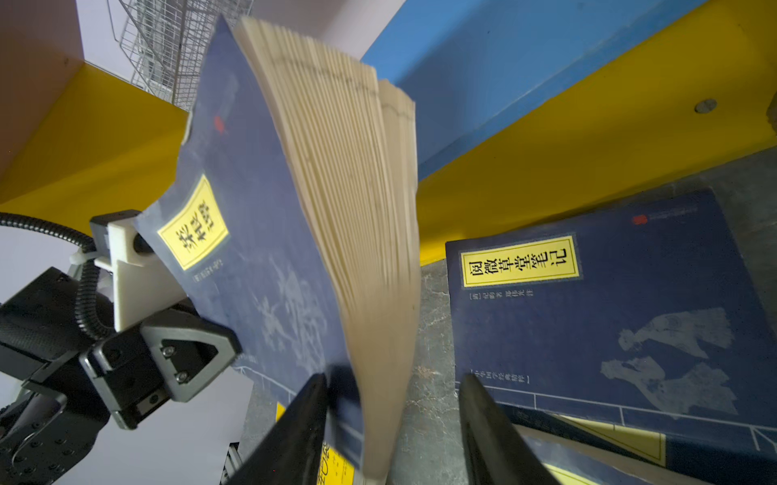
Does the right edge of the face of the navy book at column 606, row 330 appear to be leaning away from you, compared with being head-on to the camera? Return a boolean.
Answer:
false
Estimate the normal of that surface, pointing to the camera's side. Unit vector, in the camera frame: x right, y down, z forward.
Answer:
[-0.72, -0.32, -0.62]
